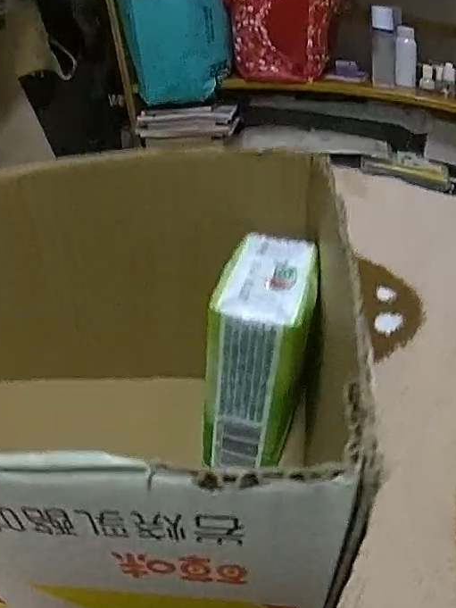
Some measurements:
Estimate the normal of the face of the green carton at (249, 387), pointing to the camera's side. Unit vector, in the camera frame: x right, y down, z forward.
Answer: x=-0.19, y=0.55, z=-0.81
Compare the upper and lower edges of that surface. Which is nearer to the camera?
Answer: the upper edge
